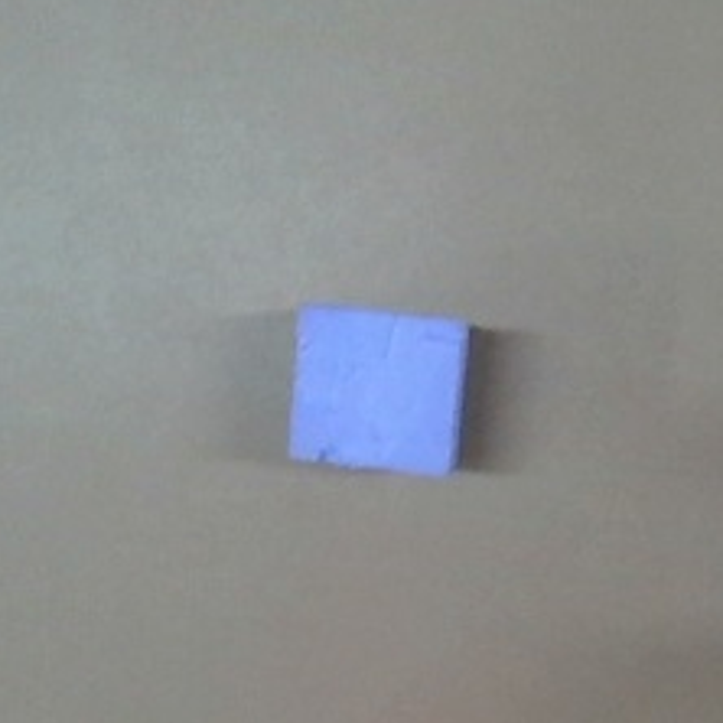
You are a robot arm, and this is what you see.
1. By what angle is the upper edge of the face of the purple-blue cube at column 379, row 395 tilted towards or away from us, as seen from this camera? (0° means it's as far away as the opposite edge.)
2 degrees towards us
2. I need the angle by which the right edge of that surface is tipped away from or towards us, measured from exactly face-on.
6 degrees towards us
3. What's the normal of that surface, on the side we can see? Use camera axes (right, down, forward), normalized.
[-0.12, 0.02, -0.99]
